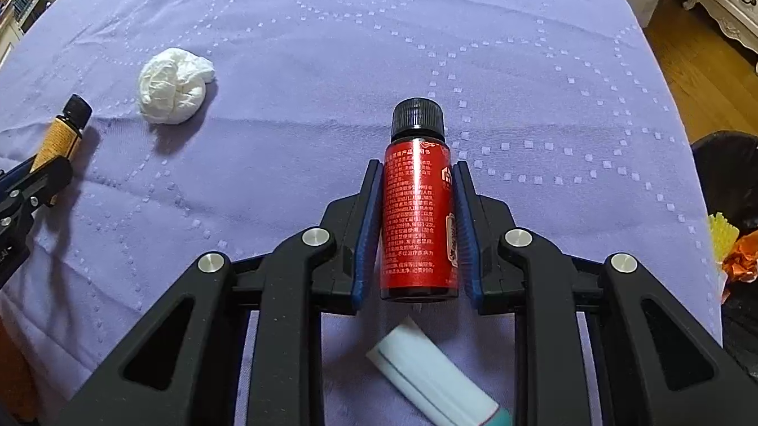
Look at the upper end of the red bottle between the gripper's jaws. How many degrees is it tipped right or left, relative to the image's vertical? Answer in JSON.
{"direction": "right", "degrees": 1}

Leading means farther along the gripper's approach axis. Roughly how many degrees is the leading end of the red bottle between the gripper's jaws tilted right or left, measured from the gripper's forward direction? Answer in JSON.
{"direction": "right", "degrees": 1}

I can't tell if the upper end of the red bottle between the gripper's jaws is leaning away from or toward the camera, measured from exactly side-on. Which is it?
Away.

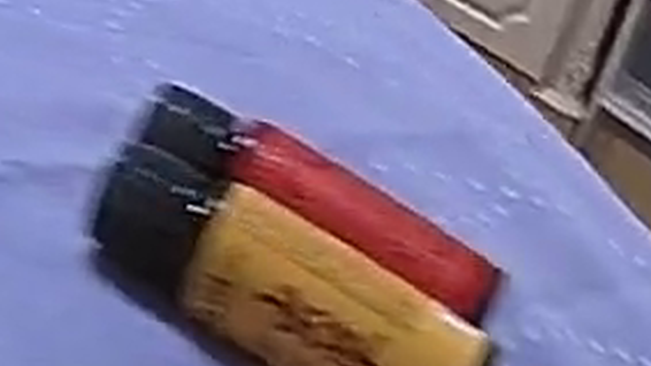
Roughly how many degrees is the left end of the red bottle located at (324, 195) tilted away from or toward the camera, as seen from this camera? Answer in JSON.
{"direction": "away", "degrees": 7}

